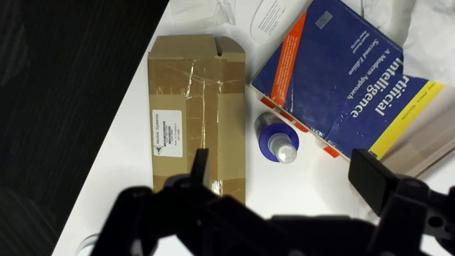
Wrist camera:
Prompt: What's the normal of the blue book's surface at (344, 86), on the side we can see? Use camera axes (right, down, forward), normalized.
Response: [-0.05, 0.13, -0.99]

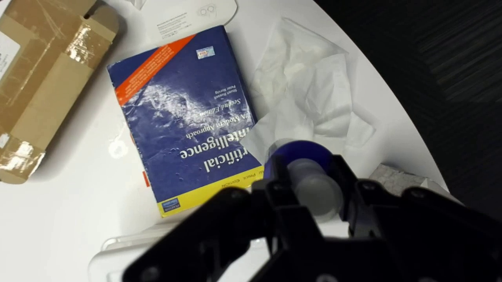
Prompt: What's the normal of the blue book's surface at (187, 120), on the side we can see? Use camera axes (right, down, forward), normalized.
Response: [0.02, 0.03, -1.00]

